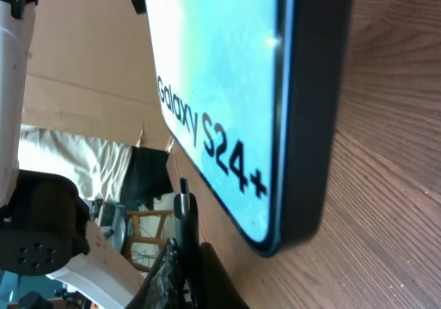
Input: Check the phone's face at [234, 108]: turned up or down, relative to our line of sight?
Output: Down
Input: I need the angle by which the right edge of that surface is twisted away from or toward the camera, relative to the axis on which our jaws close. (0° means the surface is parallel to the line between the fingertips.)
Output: Toward the camera by 70°
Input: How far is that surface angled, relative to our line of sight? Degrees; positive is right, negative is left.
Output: -64
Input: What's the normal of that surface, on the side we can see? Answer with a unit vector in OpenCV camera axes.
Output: [-0.92, 0.15, -0.37]
